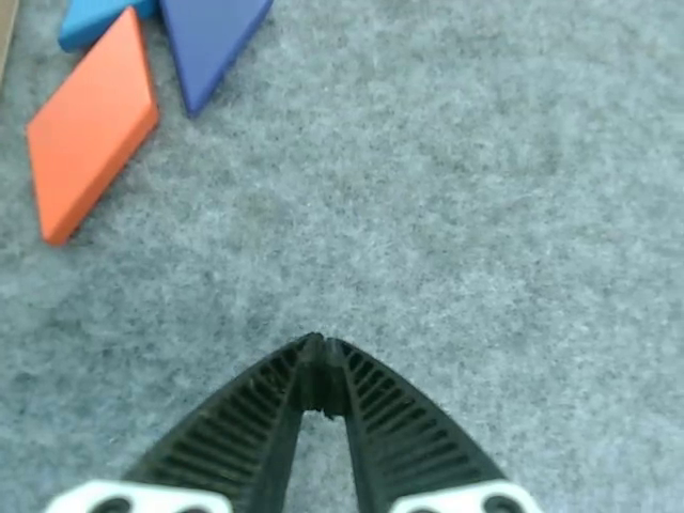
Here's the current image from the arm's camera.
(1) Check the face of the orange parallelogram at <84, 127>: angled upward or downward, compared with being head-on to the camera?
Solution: Up.
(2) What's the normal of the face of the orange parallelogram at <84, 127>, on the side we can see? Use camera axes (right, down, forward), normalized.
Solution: [0.05, -0.20, -0.98]
